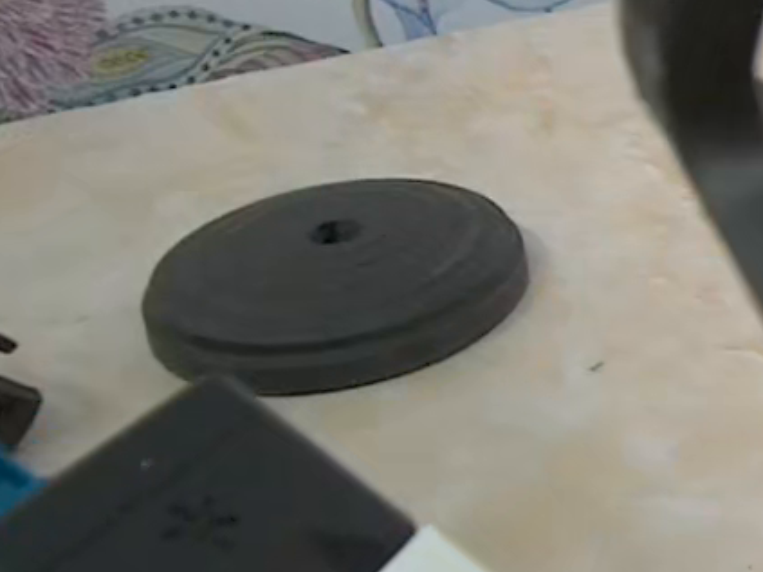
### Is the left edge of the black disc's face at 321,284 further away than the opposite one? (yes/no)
Yes

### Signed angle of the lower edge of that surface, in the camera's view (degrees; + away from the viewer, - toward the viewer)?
-59

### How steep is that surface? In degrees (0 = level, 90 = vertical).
3°

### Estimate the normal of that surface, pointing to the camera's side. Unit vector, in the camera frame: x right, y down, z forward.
[-0.21, -0.84, -0.51]

